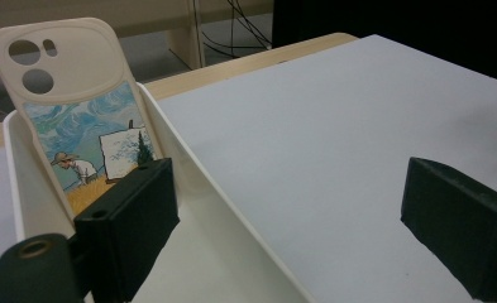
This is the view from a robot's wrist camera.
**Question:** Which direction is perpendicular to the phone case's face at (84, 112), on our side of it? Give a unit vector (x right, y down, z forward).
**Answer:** [0.38, 0.03, -0.92]

